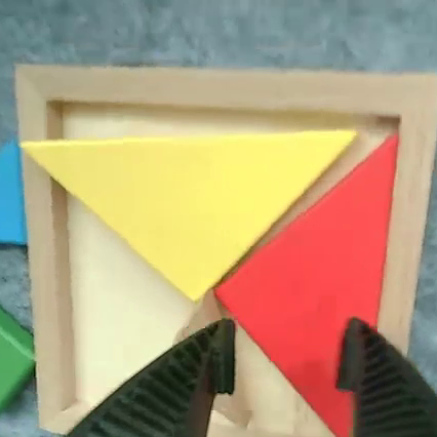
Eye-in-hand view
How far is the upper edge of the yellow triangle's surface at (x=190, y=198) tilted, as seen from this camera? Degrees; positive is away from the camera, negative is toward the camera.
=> -8
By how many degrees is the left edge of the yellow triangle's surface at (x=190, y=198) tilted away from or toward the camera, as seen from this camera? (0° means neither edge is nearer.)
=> Away by 16 degrees
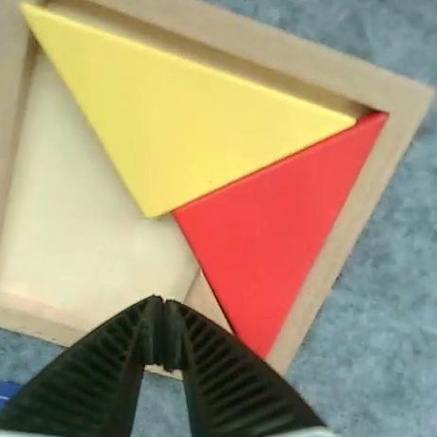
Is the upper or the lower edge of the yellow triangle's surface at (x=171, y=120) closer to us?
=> Upper
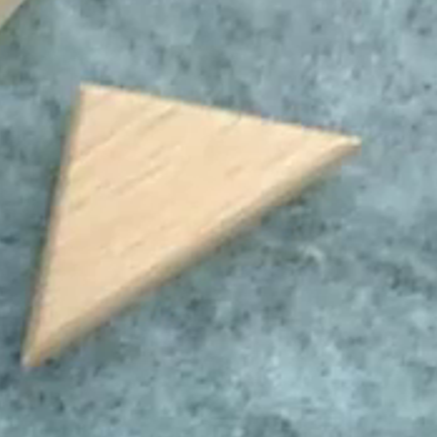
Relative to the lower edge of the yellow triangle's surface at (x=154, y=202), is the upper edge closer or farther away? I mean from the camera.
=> Farther away
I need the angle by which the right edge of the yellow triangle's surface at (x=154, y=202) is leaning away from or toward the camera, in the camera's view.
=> Away by 6 degrees
